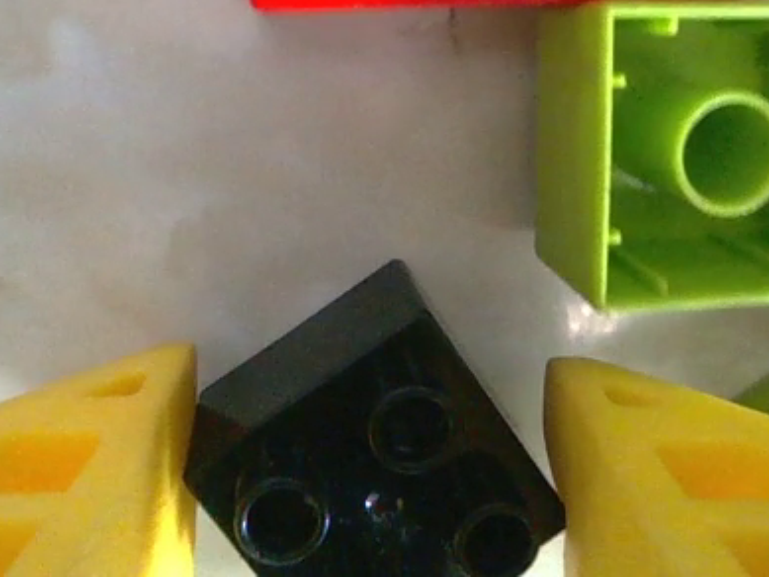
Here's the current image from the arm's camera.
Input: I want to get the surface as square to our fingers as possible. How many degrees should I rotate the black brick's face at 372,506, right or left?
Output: Turn it left by 7°.
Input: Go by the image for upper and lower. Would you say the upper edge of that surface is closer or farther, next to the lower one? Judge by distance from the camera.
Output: Closer.
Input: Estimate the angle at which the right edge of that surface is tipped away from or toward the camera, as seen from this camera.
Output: Away from the camera by 7°.
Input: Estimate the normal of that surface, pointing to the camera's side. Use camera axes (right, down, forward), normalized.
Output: [0.12, 0.26, -0.96]
